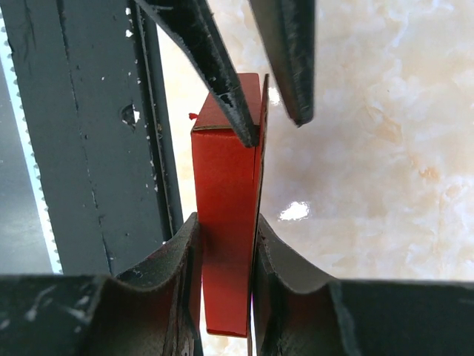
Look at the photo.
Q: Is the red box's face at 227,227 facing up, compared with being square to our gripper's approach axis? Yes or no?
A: Yes.
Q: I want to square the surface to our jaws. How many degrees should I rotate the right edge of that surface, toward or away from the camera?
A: Turn it away from the camera by 9 degrees.
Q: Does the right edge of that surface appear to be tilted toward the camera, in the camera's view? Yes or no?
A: Yes.
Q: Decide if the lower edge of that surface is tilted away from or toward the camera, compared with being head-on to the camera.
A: Away.
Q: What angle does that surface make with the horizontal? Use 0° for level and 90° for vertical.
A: 18 degrees.
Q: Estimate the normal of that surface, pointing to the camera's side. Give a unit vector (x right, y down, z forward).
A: [-0.15, 0.50, -0.86]
